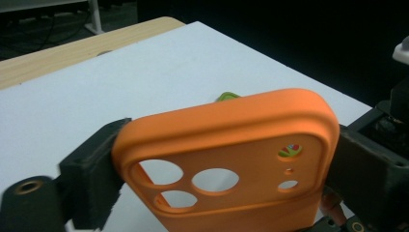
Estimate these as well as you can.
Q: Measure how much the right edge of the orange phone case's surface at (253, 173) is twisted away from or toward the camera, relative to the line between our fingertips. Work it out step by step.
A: Normal (right, down, forward): [0.02, 0.63, -0.78]
Line between the fingertips: [1.00, 0.00, 0.00]
Result: 1 deg away from the camera.
